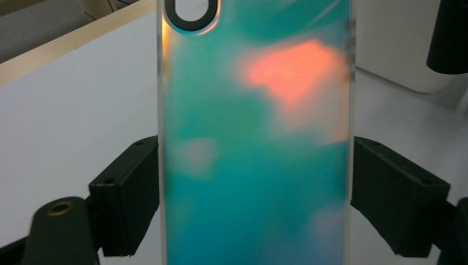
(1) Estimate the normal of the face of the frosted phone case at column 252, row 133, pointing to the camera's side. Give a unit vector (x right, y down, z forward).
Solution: [-0.02, 0.04, -1.00]
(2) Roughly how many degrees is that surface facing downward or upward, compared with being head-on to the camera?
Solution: 2 degrees downward
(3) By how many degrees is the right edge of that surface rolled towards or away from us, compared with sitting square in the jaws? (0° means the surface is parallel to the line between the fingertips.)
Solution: 1 degree towards us
